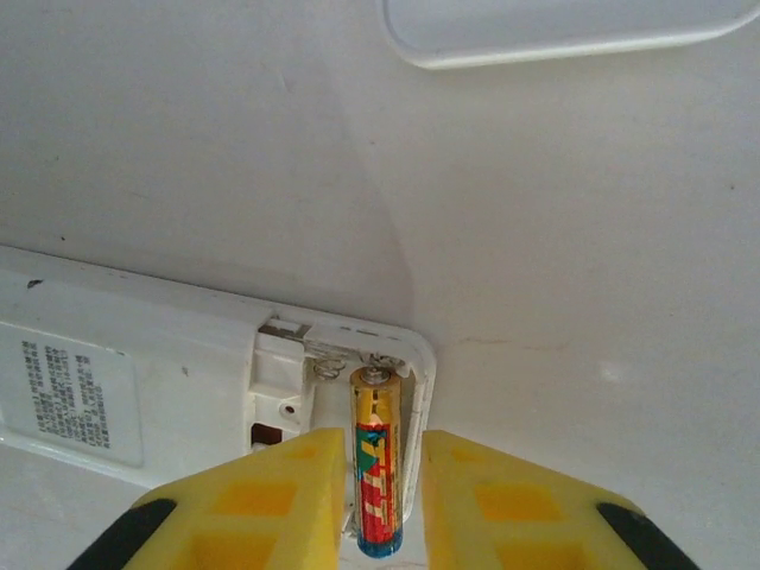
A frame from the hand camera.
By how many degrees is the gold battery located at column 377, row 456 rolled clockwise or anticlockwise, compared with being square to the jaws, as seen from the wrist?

anticlockwise by 1 degree

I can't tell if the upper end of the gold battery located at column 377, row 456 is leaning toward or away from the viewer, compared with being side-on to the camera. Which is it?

toward

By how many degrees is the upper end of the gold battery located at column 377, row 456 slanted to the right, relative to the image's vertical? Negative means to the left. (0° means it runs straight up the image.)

-1

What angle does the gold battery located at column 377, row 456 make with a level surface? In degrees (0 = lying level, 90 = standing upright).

2 degrees

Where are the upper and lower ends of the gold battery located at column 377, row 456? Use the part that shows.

column 376, row 367 and column 379, row 557

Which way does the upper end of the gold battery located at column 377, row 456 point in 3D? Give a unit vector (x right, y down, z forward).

[-0.01, -0.96, -0.29]

